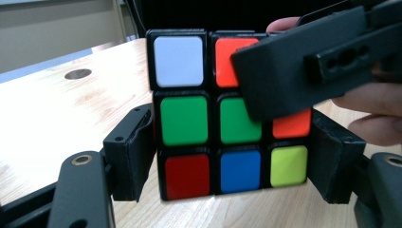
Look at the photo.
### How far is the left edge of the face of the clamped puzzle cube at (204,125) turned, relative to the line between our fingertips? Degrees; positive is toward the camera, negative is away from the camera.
7

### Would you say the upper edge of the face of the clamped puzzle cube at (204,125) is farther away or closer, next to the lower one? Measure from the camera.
Closer.

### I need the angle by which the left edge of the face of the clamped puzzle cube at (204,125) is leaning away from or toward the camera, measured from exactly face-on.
Toward the camera by 8°.

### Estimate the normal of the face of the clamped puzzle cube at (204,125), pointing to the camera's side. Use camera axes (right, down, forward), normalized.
(0.12, 0.21, -0.97)

